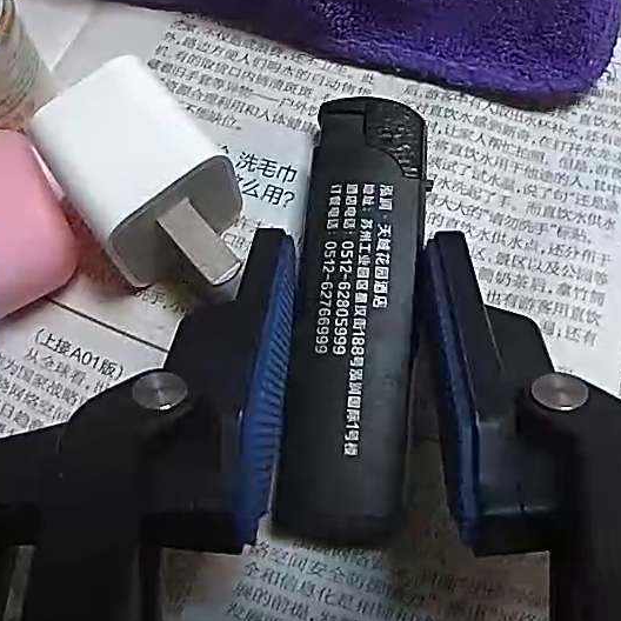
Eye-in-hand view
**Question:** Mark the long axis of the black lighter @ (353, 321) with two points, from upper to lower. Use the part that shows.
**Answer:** (375, 97) and (330, 542)

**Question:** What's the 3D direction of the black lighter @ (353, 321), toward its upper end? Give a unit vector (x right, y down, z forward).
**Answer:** [0.12, -0.95, 0.29]

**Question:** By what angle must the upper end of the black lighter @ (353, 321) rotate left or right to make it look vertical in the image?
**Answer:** Turn it left by 6 degrees

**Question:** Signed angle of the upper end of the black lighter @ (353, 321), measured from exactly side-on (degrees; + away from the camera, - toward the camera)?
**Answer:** 18

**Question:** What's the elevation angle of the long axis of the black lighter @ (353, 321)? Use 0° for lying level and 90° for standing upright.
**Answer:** 0 degrees

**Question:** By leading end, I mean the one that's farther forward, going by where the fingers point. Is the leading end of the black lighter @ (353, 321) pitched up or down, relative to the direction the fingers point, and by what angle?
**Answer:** Up by 39 degrees

